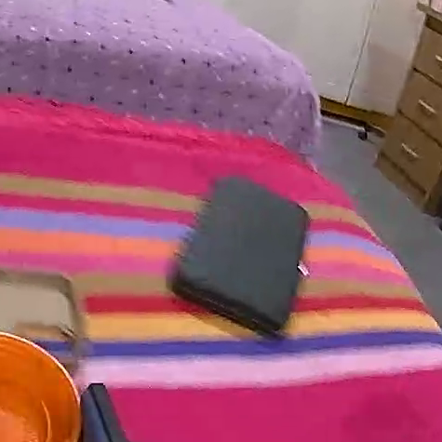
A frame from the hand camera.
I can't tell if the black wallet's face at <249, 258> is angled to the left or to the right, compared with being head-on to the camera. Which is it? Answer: To the right.
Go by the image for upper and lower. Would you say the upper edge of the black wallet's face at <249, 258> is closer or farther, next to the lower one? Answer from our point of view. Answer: Farther.
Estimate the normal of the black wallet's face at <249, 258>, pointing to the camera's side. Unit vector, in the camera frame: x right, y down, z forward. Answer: x=0.35, y=-0.78, z=-0.51
